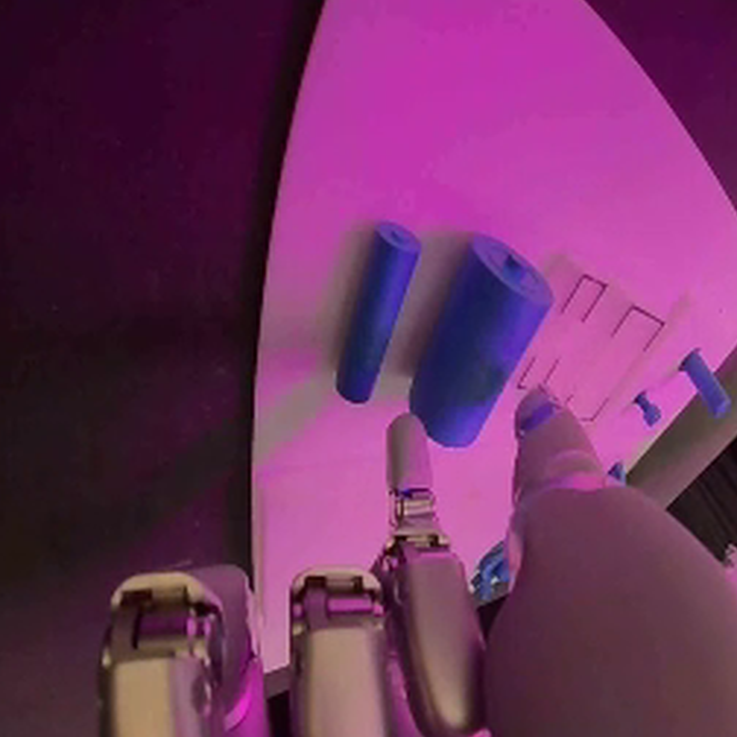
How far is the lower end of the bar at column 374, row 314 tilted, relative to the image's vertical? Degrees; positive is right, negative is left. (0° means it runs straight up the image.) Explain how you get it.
Ends: lower column 348, row 400; upper column 402, row 228
Result: -17
